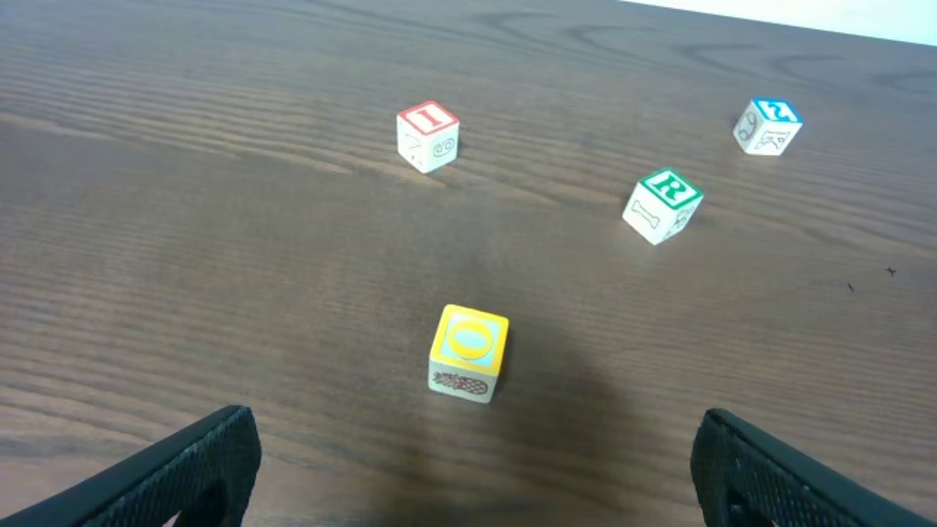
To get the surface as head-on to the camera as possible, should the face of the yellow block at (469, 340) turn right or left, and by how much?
Turn it 3 degrees left.
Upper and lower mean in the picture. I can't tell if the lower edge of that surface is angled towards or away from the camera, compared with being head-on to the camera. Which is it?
Towards the camera.
